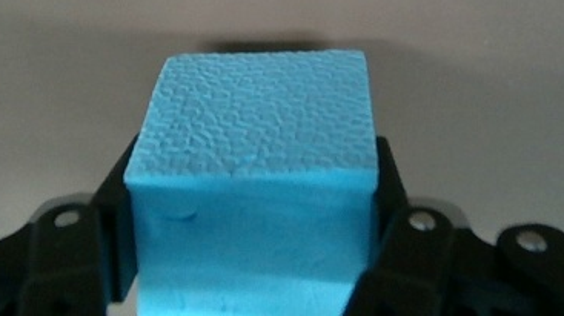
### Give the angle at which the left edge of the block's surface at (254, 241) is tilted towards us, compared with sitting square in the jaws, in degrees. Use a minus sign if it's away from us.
0

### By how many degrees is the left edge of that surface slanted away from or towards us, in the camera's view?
4° away

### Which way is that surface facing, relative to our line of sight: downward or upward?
down

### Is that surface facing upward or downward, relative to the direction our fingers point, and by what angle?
6° down

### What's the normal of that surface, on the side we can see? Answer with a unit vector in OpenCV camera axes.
[-0.02, 0.52, -0.85]

